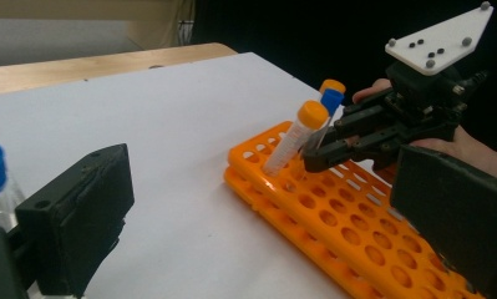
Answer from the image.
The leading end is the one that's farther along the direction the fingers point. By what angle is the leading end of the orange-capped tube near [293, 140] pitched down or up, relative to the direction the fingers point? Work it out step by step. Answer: Ends: lower [266, 174]; upper [322, 104]
Axis, upper to lower (right, down, forward): [-0.35, 0.58, 0.74]
Fingers: [-0.05, -0.32, 0.95]
Result: 56° down
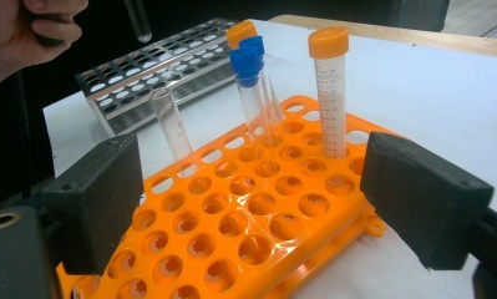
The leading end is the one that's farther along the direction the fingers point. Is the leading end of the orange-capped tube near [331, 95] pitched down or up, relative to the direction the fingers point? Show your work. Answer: Ends: lower [334, 157]; upper [328, 28]
Axis, upper to lower (right, down, forward): [0.22, 0.76, 0.61]
Fingers: [-0.06, -0.29, 0.95]
Result: Down
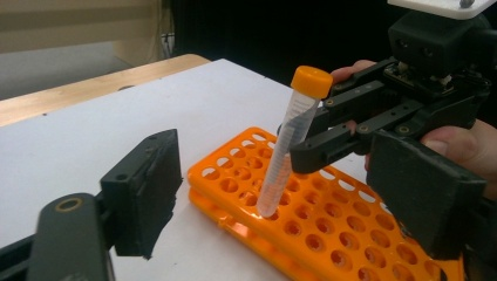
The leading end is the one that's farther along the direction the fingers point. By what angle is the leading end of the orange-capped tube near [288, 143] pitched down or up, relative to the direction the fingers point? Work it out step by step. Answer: Ends: lower [260, 216]; upper [317, 68]
Axis, upper to lower (right, down, forward): [-0.20, 0.77, 0.60]
Fingers: [0.00, -0.32, 0.95]
Result: 71° down
